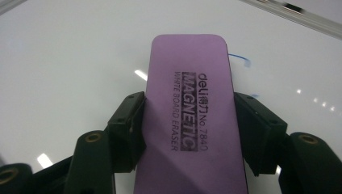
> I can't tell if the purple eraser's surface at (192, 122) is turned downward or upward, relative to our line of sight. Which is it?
upward
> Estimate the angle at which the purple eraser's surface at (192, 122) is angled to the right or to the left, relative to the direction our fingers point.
5 degrees to the left
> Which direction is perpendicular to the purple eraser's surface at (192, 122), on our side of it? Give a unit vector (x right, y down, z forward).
(-0.06, -0.42, -0.91)
